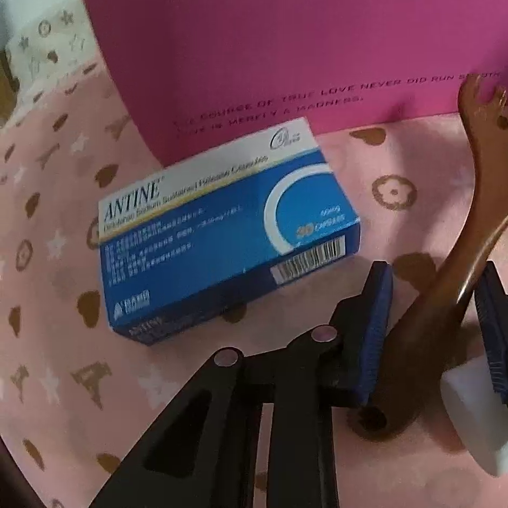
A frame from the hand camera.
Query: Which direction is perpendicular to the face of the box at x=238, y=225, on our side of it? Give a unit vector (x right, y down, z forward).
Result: x=-0.26, y=-0.39, z=-0.88
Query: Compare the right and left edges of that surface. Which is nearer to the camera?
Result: the right edge
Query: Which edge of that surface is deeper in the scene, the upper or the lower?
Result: the upper edge
